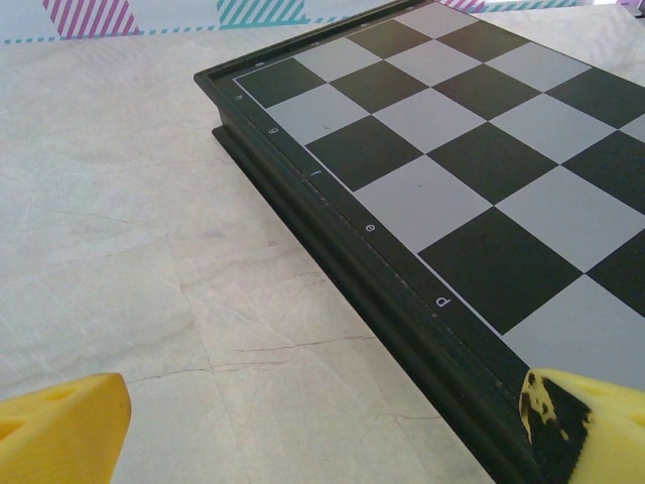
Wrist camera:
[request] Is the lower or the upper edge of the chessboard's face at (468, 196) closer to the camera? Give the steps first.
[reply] Normal (right, down, forward): x=-0.07, y=-0.62, z=-0.78
Result: Lower.
